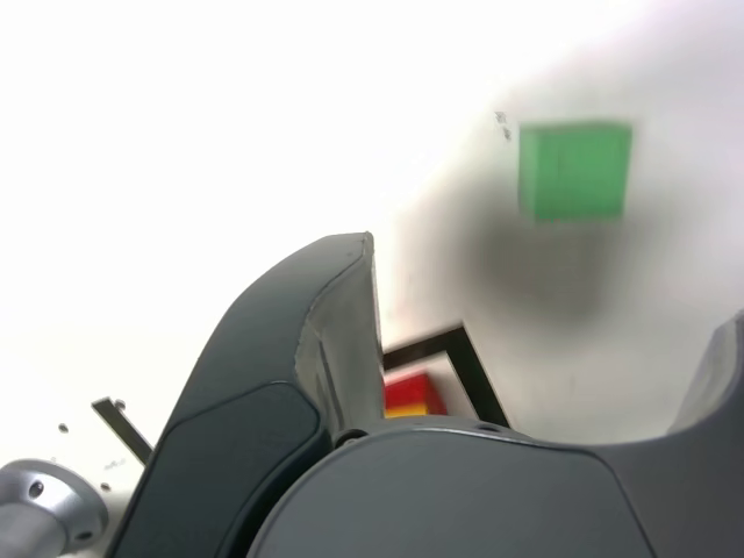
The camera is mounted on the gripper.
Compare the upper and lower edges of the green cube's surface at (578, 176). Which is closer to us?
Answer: Upper.
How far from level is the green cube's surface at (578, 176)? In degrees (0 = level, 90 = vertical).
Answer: 2 degrees.
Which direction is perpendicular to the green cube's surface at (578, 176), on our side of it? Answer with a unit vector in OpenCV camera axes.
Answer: (-0.14, 0.38, -0.91)
